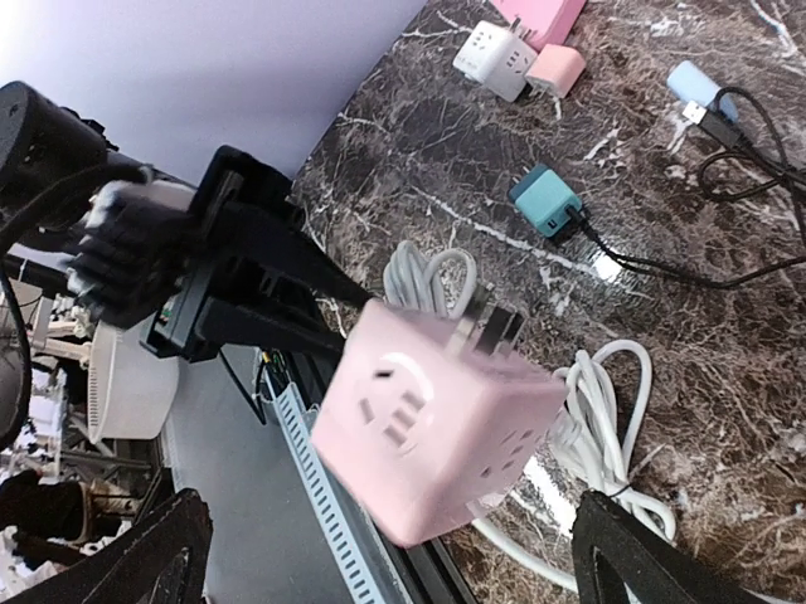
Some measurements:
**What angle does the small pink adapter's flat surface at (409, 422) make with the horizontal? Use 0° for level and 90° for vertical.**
6°

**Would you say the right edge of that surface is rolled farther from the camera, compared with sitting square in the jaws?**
no

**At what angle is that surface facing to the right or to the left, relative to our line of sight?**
40° left

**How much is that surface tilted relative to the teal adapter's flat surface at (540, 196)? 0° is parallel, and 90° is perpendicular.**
4°

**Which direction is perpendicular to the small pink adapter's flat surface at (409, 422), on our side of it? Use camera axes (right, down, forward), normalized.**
[-0.66, -0.17, -0.74]

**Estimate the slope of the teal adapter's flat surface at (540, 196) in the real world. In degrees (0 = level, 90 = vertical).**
4°

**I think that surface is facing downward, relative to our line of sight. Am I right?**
no

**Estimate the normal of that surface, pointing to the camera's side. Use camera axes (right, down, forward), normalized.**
[-0.63, -0.23, -0.74]

